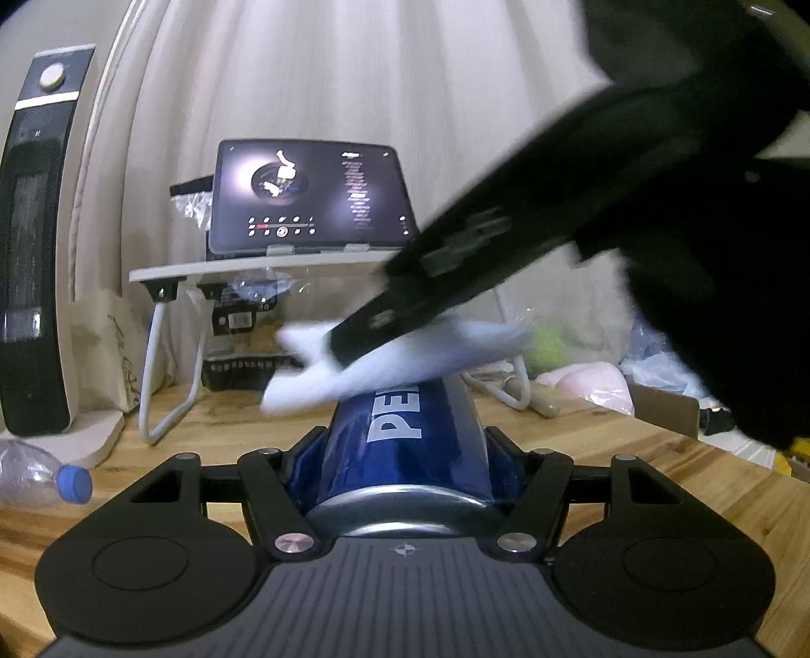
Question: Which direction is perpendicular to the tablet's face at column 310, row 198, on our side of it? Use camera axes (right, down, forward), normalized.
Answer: (0.36, -0.34, -0.87)

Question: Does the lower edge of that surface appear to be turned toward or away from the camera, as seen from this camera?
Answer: Toward.

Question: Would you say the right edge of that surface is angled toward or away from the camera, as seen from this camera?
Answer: Away.

